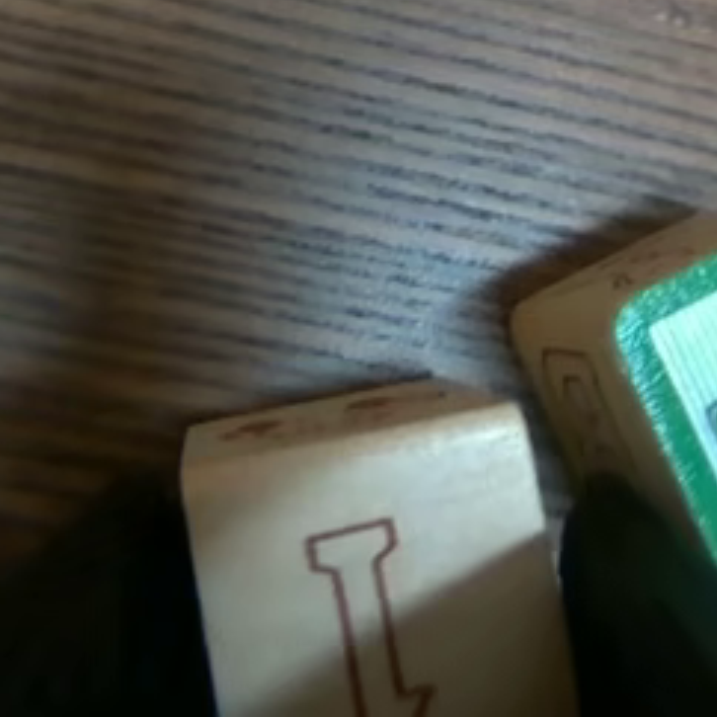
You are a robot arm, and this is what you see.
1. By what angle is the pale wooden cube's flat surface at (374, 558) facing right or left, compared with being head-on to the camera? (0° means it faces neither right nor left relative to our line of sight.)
5 degrees right.
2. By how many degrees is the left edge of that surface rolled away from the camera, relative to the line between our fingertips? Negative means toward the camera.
-3
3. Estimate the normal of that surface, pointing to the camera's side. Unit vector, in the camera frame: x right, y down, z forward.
[0.07, 0.04, -1.00]
